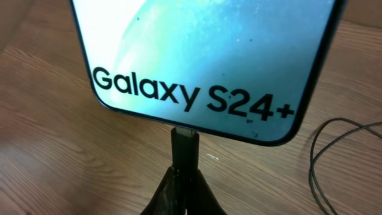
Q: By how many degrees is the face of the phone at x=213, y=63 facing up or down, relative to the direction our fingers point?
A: 2° down
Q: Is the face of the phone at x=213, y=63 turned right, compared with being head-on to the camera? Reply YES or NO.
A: NO
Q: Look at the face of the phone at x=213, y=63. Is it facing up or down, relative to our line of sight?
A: Down
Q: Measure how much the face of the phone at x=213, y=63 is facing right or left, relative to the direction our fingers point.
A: 16° left
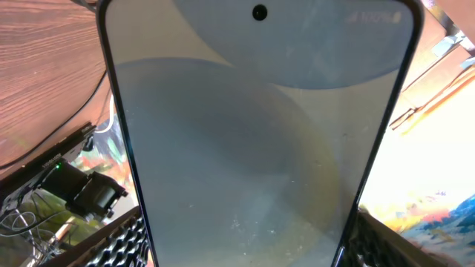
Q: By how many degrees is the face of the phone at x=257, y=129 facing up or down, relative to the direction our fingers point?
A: 0°
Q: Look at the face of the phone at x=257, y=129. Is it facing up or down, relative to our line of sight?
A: Down
